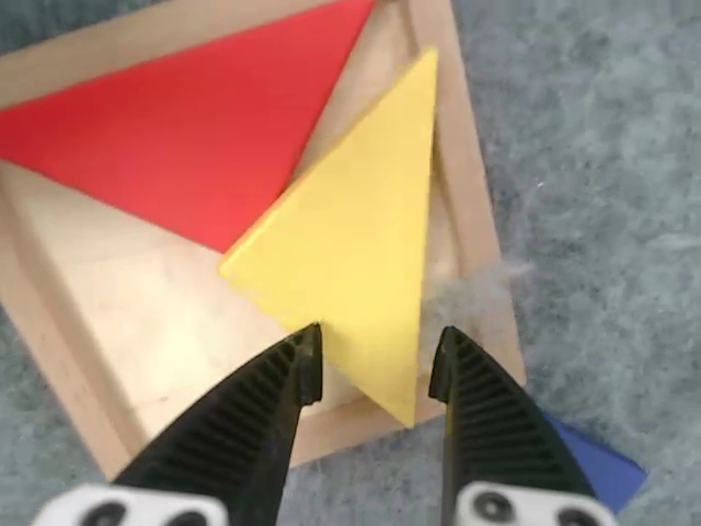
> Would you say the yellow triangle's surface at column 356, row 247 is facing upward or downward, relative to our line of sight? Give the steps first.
Normal (right, down, forward): (0.15, 0.31, -0.94)
Result: down
